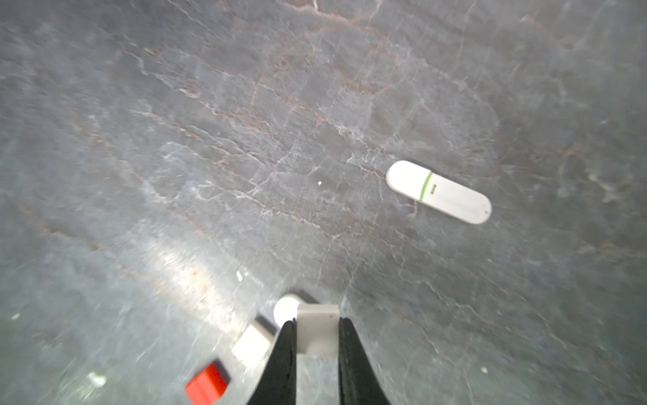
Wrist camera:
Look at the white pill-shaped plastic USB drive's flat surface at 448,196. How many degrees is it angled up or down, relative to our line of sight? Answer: Up by 1°.
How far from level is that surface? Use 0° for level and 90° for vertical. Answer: 4°.
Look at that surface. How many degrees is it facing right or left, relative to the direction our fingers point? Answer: Left by 3°.
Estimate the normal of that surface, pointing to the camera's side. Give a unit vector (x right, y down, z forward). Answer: [-0.02, 0.01, -1.00]
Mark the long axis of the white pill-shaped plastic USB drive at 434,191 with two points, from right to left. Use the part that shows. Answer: 489,216 and 388,170
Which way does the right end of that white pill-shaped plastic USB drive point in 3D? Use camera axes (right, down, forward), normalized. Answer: [0.92, 0.40, -0.02]
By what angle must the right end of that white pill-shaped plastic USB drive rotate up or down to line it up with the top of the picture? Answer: Turn it up by 24°.
